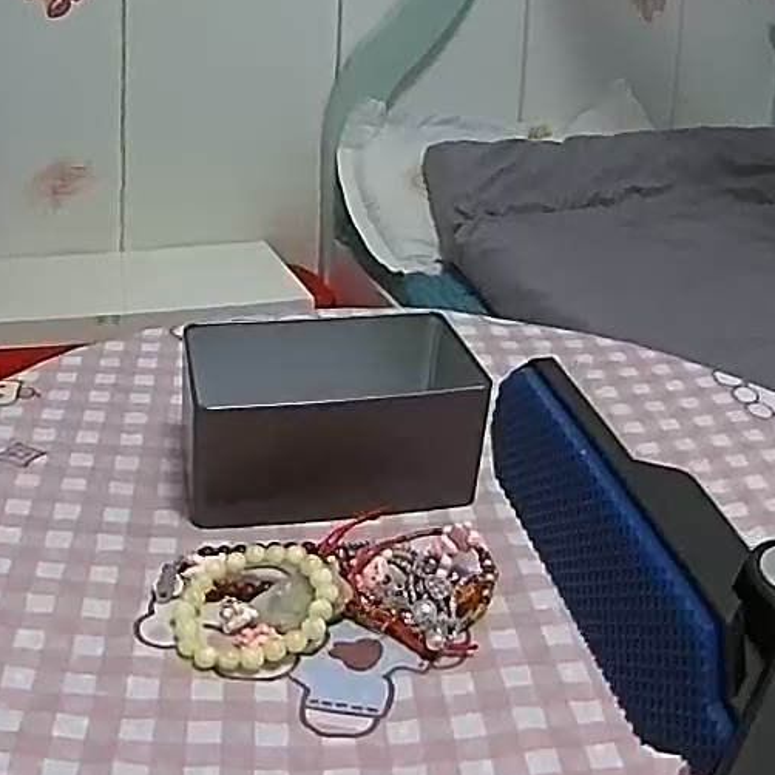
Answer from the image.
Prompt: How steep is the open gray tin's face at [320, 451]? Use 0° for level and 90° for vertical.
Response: 89°

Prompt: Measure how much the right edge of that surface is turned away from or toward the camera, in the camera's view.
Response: Away from the camera by 13°

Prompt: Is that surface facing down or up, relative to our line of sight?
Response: Down

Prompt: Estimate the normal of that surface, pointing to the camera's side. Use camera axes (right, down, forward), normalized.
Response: [0.26, 0.44, -0.86]

